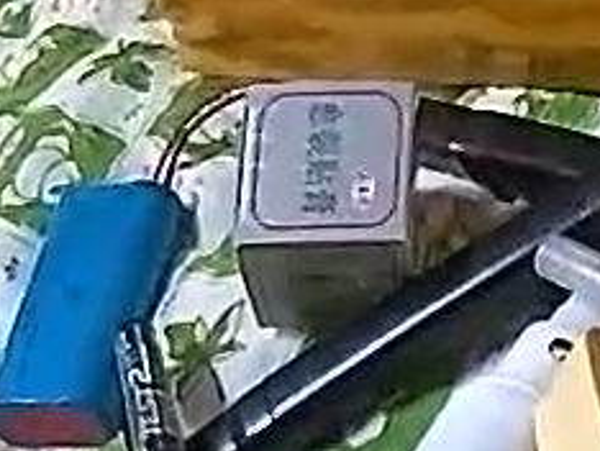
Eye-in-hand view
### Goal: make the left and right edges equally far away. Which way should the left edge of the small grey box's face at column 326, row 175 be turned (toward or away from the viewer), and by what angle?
turn it toward the viewer by 7°

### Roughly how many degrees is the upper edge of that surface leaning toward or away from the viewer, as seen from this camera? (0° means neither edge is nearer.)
away from the viewer by 26°

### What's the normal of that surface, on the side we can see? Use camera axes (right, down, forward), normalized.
[-0.13, -0.41, -0.90]

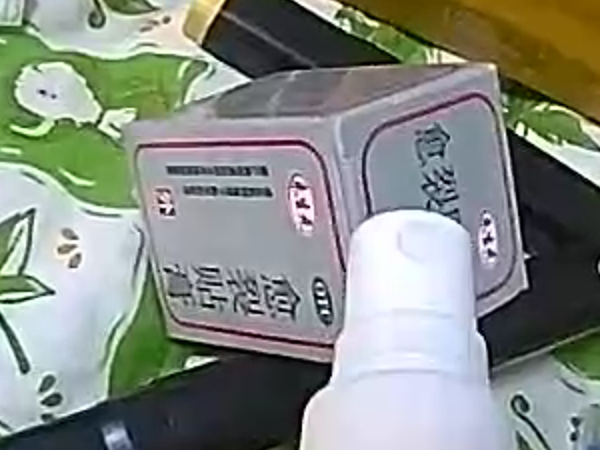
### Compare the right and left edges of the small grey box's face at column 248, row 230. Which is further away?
the left edge

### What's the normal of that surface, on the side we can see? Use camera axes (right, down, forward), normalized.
[-0.65, 0.33, -0.68]

